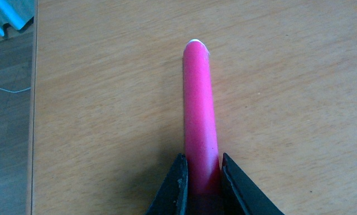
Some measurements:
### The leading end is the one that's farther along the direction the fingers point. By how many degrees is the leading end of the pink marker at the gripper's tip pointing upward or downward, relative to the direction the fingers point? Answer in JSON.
{"direction": "up", "degrees": 27}

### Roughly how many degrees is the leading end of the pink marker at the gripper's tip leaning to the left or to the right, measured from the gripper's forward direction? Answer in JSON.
{"direction": "none", "degrees": 0}

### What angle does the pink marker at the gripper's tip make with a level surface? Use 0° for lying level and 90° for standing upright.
0°.

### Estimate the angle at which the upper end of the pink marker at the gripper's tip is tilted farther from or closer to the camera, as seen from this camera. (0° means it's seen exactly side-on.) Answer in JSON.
{"direction": "farther", "degrees": 38}

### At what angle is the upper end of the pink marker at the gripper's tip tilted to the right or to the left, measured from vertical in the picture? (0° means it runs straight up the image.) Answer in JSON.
{"direction": "left", "degrees": 3}

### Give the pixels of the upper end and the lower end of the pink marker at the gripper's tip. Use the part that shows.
x=194, y=39 and x=203, y=194

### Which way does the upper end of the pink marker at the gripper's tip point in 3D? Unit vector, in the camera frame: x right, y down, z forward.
x=0.00, y=-0.81, z=0.59

